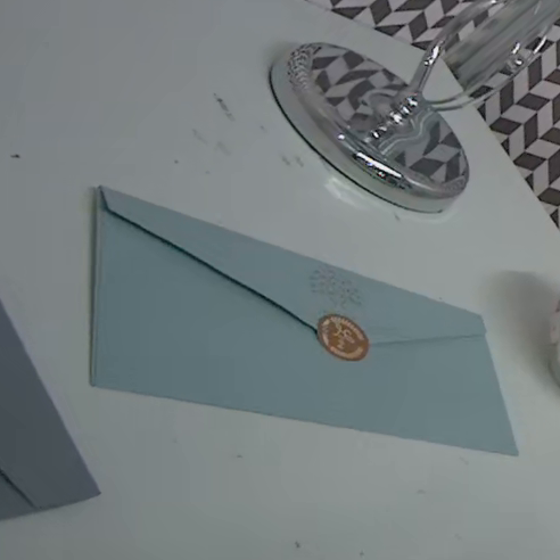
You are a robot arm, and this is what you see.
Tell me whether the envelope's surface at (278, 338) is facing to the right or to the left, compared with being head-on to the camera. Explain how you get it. Normal (right, down, forward): x=0.59, y=-0.59, z=-0.55
Result: right
